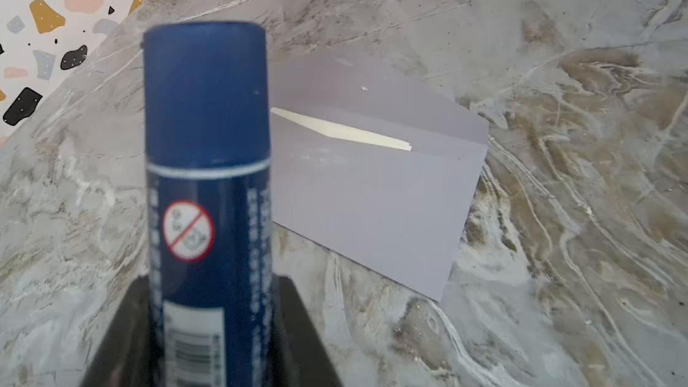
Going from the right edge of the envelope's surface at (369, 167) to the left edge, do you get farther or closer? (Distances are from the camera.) Farther
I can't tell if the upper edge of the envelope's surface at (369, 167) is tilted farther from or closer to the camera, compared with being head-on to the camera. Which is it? Farther
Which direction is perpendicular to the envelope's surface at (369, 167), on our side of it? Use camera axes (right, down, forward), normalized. x=-0.19, y=-0.48, z=-0.86
